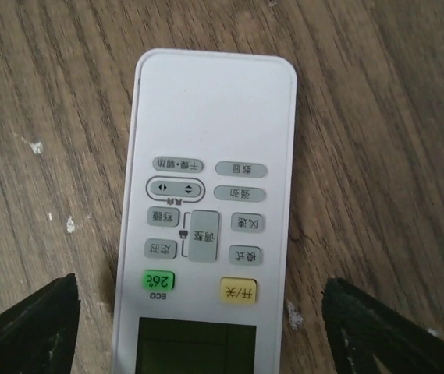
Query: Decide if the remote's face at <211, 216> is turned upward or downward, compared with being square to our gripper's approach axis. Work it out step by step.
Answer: Normal (right, down, forward): x=0.06, y=-0.06, z=-1.00
Fingers: x=-0.03, y=-0.42, z=0.91
Result: up
